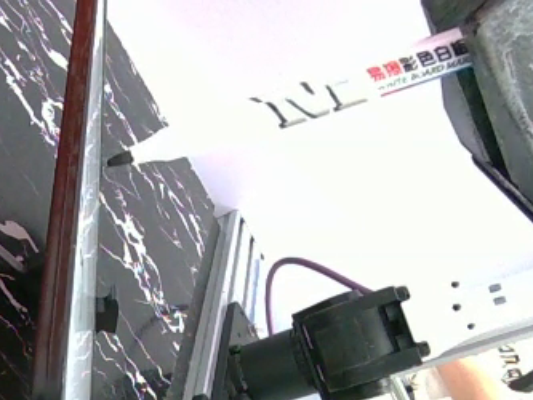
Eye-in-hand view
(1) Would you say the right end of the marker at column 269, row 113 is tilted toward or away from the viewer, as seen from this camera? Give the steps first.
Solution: Ends: right column 469, row 50; left column 107, row 164
Axis, left to right (right, down, forward): x=0.92, y=-0.25, z=0.31
Result: Away
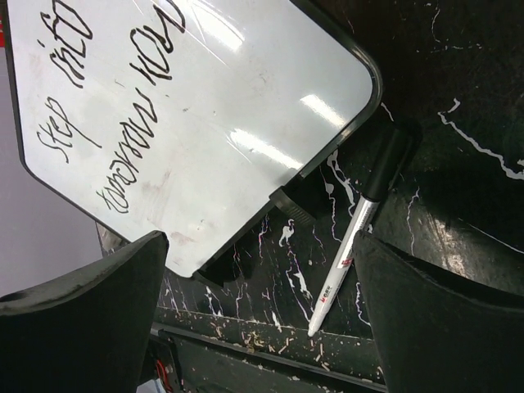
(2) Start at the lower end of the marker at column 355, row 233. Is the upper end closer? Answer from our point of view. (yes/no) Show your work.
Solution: Ends: upper column 402, row 129; lower column 308, row 335
Axis, lower to upper (right, down, forward): x=0.22, y=-0.85, z=-0.48
Result: Yes
